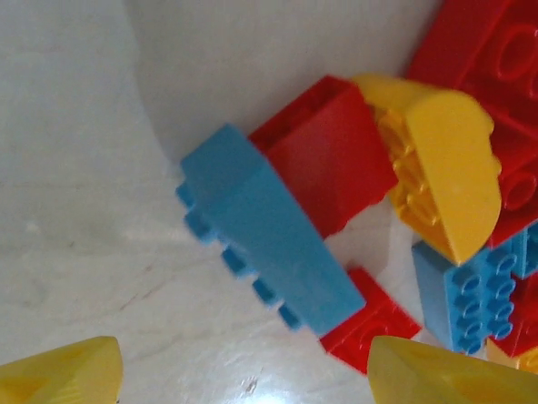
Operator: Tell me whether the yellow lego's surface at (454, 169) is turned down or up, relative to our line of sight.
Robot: Down
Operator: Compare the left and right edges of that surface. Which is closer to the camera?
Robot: Left
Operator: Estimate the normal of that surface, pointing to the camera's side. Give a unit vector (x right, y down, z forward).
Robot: (0.32, 0.46, -0.83)
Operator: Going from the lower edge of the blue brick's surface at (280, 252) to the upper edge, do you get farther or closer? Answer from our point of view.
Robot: Closer
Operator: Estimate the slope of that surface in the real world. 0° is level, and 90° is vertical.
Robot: 1 degree
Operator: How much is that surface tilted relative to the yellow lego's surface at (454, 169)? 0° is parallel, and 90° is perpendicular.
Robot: 2 degrees
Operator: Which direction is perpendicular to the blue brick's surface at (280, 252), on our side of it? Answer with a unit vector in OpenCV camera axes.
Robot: (0.34, 0.45, -0.82)
